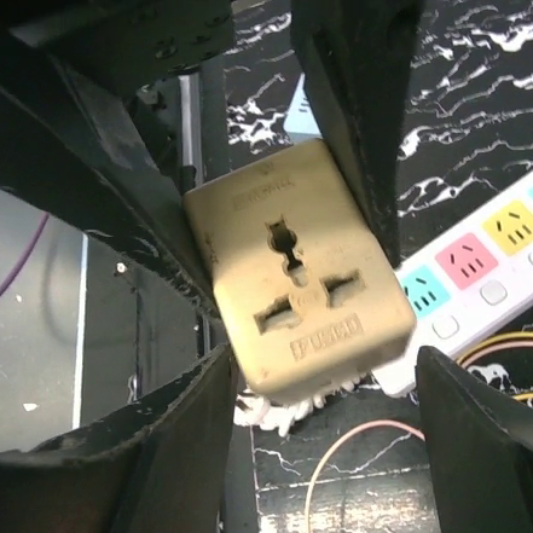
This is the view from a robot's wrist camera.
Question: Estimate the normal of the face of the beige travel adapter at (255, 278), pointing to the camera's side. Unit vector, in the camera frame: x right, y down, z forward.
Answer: [-0.23, -0.38, -0.90]

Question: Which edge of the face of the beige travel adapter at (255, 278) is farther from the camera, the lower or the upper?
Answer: upper

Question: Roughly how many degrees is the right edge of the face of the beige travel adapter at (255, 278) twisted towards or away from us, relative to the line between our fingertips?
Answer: 5 deg towards

